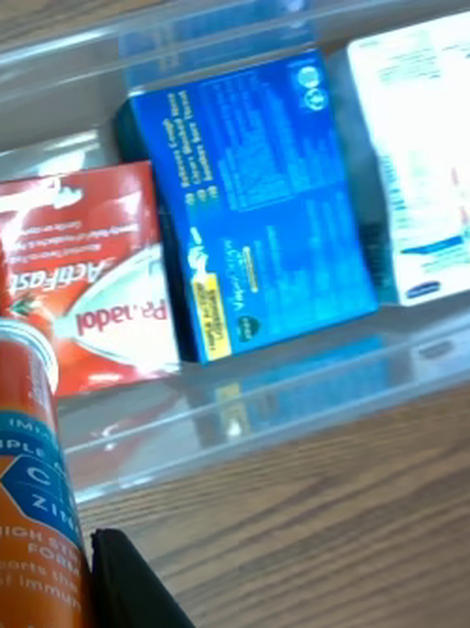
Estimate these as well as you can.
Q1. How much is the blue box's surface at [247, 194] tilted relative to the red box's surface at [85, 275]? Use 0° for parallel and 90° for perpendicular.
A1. 5 deg

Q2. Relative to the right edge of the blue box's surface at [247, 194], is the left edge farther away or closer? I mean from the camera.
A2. closer

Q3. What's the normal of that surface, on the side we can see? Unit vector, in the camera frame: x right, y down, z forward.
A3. (0.39, -0.01, -0.92)

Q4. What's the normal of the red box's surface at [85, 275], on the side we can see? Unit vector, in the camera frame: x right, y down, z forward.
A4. (0.46, 0.04, -0.89)

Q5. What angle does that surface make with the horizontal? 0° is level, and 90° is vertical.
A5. 1 deg

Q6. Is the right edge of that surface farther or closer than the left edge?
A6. farther

